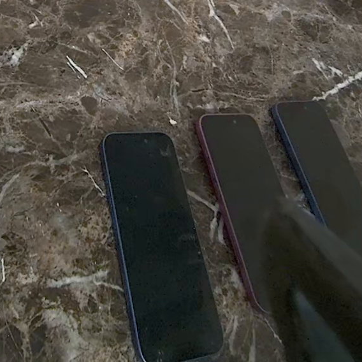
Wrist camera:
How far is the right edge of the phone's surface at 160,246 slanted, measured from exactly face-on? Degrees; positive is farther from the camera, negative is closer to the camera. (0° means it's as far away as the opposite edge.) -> 31
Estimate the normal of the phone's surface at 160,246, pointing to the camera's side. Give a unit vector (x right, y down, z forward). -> x=0.54, y=-0.24, z=-0.80
